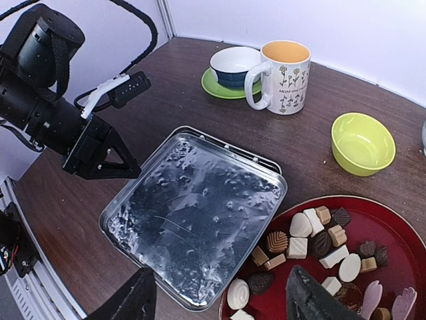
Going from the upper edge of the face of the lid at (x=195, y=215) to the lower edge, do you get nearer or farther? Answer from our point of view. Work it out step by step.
Normal (right, down, forward): [-0.16, -0.59, -0.79]
Result: Nearer.
